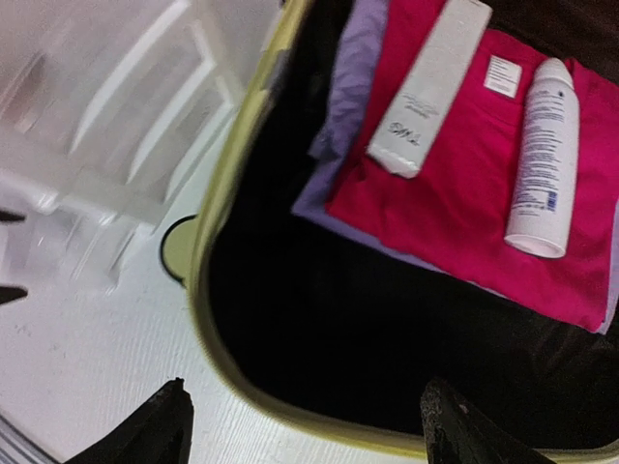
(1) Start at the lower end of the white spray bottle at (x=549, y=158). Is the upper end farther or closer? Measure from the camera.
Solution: farther
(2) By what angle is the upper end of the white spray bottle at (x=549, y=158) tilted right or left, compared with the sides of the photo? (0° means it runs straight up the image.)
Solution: right by 6°
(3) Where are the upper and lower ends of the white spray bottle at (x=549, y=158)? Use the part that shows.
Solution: (x=552, y=58) and (x=532, y=255)
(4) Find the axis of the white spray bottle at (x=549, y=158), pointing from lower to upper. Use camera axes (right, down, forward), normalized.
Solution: (0.34, -0.93, 0.10)
